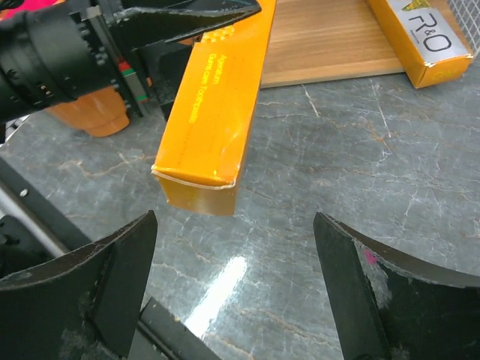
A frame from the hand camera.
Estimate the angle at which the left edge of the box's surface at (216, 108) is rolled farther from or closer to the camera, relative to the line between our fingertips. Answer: farther by 2 degrees
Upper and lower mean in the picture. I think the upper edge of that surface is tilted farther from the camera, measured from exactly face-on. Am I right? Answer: yes
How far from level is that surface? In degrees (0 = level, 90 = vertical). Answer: 8 degrees
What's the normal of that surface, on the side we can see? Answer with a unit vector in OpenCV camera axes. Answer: [-0.03, -0.39, -0.92]
